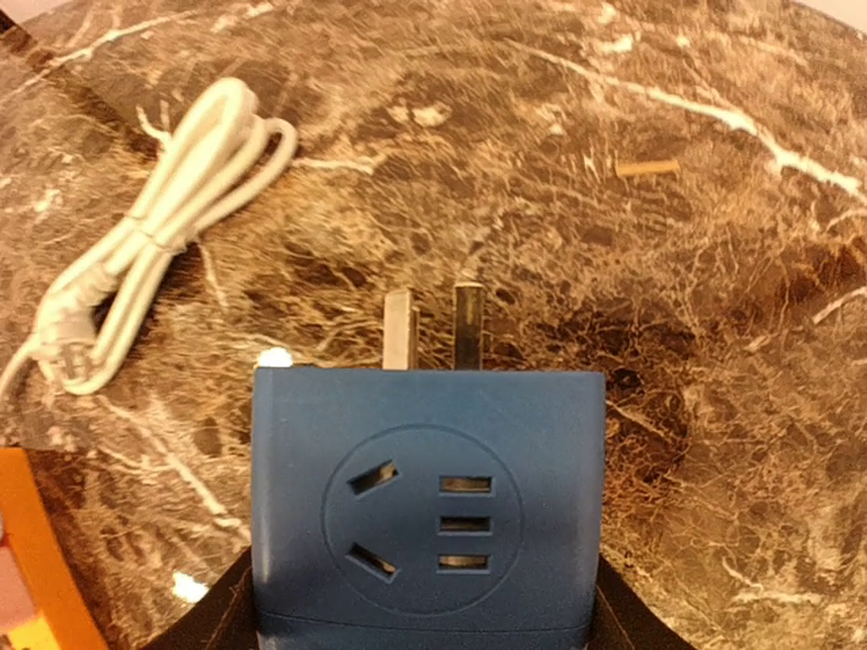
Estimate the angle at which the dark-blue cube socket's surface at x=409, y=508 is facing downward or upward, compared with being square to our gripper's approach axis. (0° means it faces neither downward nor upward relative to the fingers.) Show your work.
Normal (right, down, forward): [-0.02, -0.13, -0.99]
Fingers: [-0.02, -0.43, 0.90]
Result: up by 33 degrees

